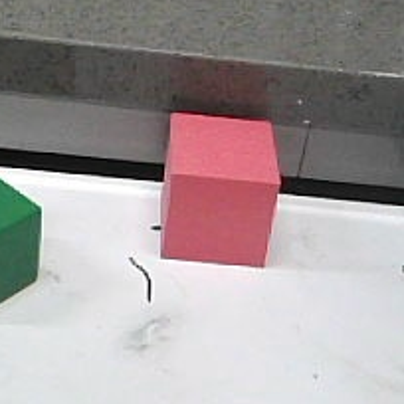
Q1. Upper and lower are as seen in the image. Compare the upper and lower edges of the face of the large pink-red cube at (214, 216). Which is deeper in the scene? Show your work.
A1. Normal (right, down, forward): x=0.01, y=0.64, z=-0.77
Result: the lower edge

